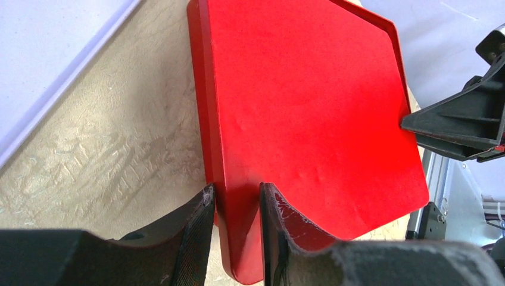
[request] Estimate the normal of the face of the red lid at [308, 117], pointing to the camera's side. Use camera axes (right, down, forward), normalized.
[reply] [0.57, -0.16, -0.81]
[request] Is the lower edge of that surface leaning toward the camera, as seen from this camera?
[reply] Yes
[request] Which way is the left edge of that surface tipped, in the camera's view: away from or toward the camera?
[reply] Toward
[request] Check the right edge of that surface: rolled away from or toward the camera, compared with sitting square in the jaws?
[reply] Away
